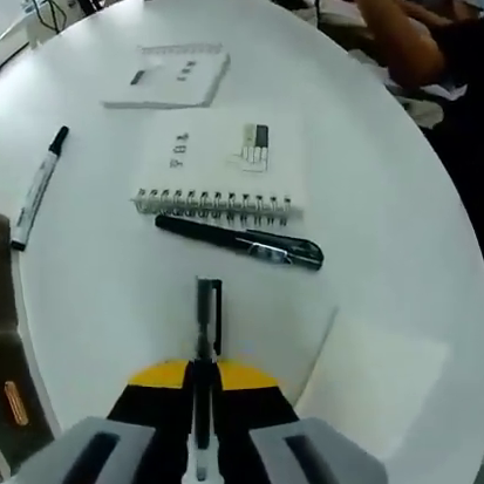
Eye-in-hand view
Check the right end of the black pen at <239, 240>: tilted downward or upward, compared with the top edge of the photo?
Down
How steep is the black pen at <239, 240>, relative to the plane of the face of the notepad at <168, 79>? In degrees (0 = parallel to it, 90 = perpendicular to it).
0°
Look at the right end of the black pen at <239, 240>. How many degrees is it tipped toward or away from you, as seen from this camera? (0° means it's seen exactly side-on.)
Toward by 6°
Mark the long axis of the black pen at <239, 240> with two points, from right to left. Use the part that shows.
<323, 259> and <154, 222>
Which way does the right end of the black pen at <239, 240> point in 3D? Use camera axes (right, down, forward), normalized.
[0.97, 0.21, -0.07]
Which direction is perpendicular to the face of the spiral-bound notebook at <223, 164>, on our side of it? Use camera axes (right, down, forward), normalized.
[-0.03, -0.26, -0.97]
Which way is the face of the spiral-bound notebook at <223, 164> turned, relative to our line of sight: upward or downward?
Up
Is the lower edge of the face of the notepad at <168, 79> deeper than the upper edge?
No
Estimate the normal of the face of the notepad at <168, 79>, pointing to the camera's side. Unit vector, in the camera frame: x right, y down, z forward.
[-0.03, -0.22, -0.97]
